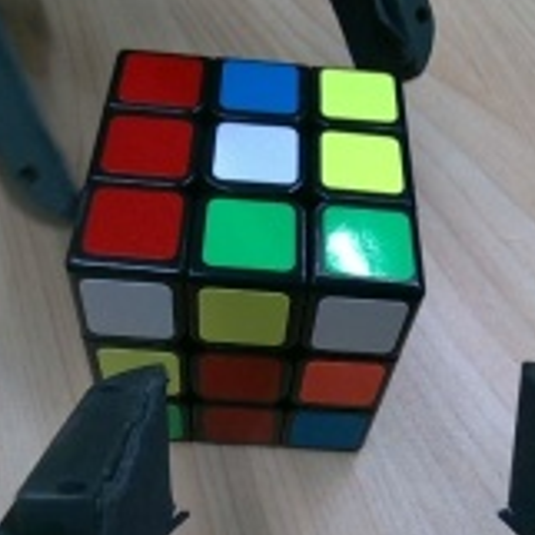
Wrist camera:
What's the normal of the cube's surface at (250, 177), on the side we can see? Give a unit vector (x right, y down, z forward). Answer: (0.06, -0.61, -0.79)
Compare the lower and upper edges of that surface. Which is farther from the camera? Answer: Upper
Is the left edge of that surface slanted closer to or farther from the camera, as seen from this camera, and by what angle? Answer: Closer by 3 degrees
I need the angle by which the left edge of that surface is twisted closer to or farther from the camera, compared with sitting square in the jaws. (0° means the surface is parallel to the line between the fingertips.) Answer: Closer by 4 degrees
